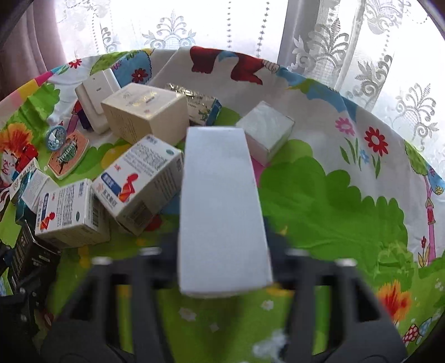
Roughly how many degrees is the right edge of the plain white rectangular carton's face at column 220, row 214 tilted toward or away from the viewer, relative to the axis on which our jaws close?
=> away by 4°
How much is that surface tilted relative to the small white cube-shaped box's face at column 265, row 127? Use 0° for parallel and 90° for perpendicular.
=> 15°
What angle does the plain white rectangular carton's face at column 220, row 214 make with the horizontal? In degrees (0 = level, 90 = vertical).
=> 5°
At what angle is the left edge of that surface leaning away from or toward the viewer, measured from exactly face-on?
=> toward by 3°
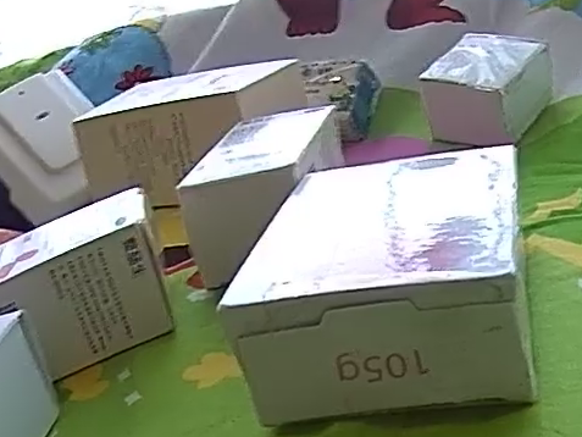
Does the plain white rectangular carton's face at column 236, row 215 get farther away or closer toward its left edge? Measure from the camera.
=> farther away
